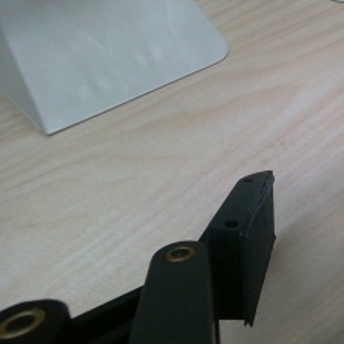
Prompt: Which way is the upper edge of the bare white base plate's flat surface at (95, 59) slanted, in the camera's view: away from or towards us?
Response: Away from us.

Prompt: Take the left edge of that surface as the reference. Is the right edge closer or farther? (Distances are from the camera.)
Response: Closer.

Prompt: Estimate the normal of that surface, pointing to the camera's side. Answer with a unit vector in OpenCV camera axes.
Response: (-0.32, -0.48, -0.82)

